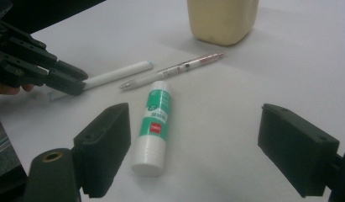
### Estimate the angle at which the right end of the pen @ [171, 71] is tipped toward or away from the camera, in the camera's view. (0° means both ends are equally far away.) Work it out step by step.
Ends: right [223, 53]; left [120, 88]
Axis, left to right (right, down, forward): [0.94, -0.34, 0.10]
Result: away from the camera by 9 degrees

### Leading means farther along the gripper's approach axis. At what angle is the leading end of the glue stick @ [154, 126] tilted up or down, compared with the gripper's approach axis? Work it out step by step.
Ends: upper [161, 81]; lower [146, 176]
Axis, lower to upper (right, down, forward): [0.07, -0.74, 0.67]
Fingers: [0.02, -0.29, 0.96]
Result: up by 31 degrees

